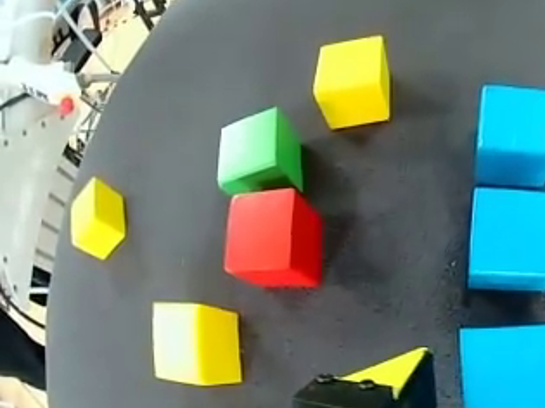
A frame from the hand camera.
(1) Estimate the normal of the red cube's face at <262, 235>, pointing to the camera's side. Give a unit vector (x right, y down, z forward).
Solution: (-0.44, -0.38, -0.81)
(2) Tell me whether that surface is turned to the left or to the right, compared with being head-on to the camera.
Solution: left
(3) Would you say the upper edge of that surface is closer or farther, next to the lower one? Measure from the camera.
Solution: farther
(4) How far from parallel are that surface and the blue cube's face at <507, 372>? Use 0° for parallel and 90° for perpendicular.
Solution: 3°
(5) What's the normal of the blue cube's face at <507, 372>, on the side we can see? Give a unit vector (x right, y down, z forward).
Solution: (-0.48, -0.40, -0.78)
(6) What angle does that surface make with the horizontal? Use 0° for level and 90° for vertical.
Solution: 0°
